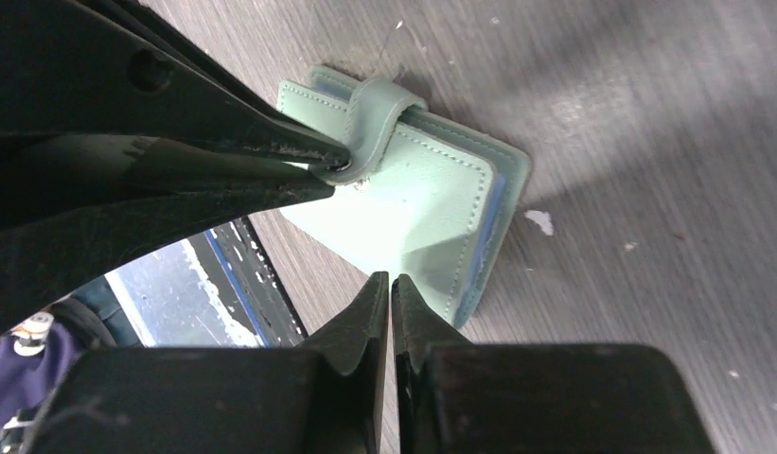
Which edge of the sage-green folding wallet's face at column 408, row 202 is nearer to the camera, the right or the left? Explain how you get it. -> Normal (right, down, forward): (-0.63, 0.33, -0.70)
Result: the right edge
